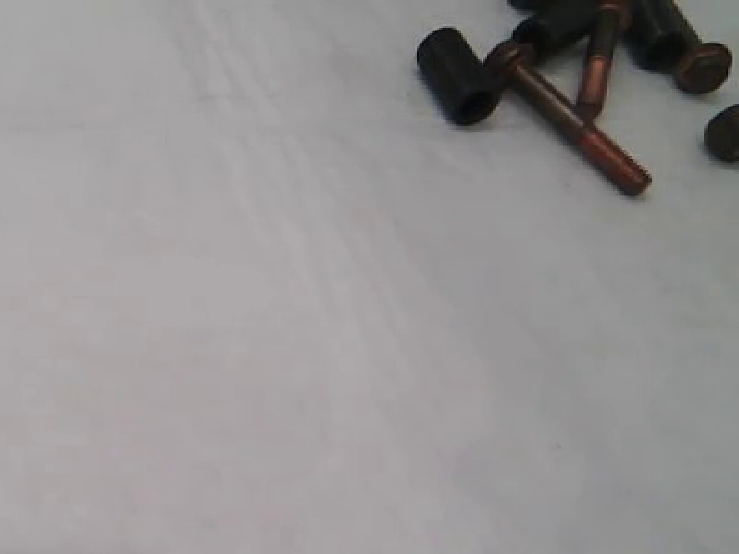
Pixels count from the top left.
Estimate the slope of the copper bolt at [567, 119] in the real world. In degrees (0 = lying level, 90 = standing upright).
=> 8 deg
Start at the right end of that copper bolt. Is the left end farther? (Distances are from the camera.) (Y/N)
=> Y
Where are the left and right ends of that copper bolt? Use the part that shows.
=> [495, 49] and [640, 192]
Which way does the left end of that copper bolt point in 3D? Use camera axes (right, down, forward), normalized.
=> [-0.62, -0.74, 0.26]
